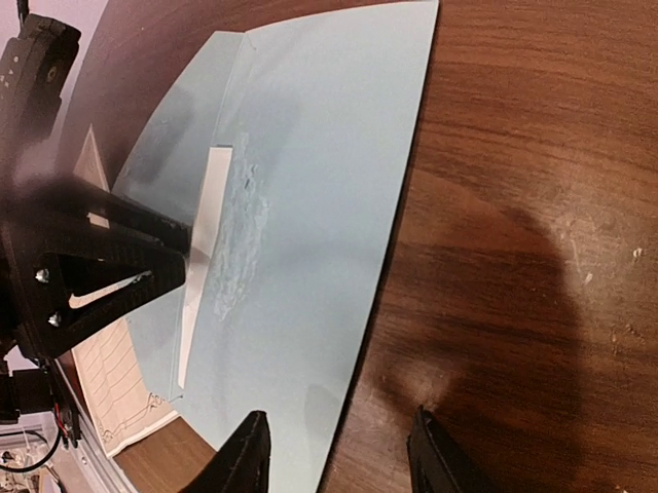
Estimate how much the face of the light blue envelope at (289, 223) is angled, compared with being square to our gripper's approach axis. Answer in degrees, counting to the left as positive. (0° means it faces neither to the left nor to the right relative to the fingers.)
35
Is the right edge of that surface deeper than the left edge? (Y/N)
N
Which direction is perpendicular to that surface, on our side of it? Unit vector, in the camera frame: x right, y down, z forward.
(-0.54, -0.06, -0.84)
